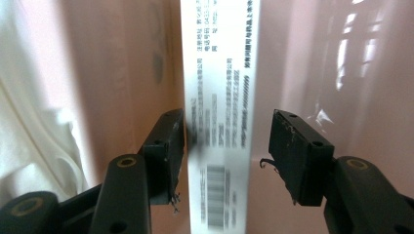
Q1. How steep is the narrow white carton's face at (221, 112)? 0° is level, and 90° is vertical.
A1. 5°

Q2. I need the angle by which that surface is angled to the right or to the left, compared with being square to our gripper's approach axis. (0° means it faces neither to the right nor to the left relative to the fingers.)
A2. left by 7°

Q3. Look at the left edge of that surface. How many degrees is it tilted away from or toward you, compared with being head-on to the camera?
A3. away by 3°

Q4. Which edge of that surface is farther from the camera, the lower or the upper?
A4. lower

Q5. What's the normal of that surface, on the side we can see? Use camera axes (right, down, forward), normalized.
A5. x=-0.12, y=0.28, z=-0.95

